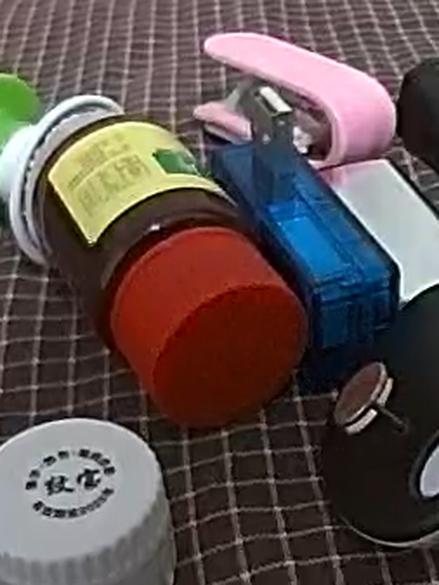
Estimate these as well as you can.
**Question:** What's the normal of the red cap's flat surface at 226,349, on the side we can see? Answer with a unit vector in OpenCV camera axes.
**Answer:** (0.42, 0.47, -0.77)

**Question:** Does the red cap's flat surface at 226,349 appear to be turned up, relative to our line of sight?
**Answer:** Nope.

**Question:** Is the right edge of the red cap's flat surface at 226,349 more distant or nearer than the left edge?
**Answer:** More distant.

